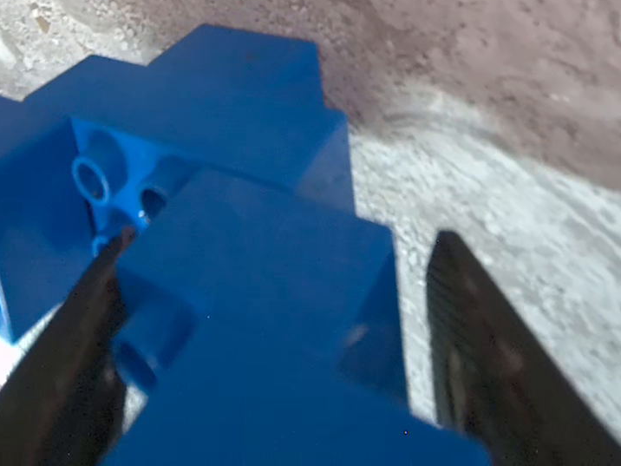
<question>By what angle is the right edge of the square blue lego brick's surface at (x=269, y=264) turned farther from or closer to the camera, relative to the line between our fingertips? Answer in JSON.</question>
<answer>{"direction": "closer", "degrees": 3}</answer>
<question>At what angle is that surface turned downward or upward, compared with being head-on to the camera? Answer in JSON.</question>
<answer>{"direction": "up", "degrees": 42}</answer>
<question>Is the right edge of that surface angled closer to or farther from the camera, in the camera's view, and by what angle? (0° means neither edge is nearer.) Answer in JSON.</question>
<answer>{"direction": "closer", "degrees": 5}</answer>
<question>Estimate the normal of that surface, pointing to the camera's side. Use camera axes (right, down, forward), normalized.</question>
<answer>[-0.02, -0.70, -0.72]</answer>
